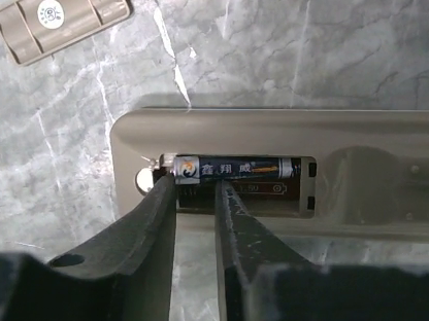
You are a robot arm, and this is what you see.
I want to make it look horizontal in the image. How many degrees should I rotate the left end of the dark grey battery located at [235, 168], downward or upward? Turn it 2° up.
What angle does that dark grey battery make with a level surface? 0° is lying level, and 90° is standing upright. 1°.
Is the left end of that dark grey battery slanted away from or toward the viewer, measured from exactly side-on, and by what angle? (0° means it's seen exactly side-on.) 7° away.
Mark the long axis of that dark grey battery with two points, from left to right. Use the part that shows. [172, 170] and [299, 166]
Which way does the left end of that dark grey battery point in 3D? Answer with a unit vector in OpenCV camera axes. (-0.99, 0.04, 0.16)
